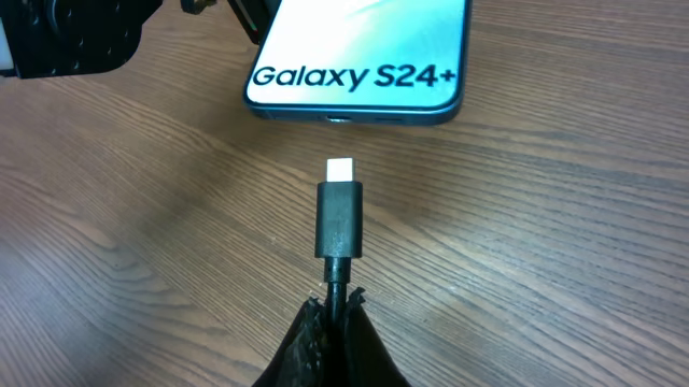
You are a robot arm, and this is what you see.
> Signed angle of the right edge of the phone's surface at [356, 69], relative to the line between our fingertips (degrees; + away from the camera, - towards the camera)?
-13
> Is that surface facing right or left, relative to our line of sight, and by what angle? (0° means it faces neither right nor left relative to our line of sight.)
Left by 15°
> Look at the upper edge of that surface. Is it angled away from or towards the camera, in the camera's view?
Away from the camera
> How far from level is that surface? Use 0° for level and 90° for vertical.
6°
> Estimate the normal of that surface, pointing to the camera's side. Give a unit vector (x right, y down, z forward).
[-0.22, -0.38, -0.90]
